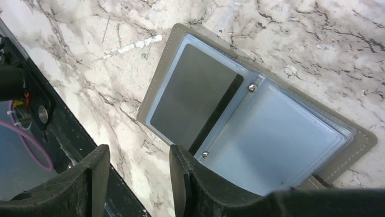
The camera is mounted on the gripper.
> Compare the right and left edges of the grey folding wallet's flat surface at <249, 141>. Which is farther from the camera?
the left edge
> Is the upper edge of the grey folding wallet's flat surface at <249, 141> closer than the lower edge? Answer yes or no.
yes
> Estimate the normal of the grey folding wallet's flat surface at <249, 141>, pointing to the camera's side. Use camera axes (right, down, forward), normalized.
[-0.50, 0.18, -0.85]
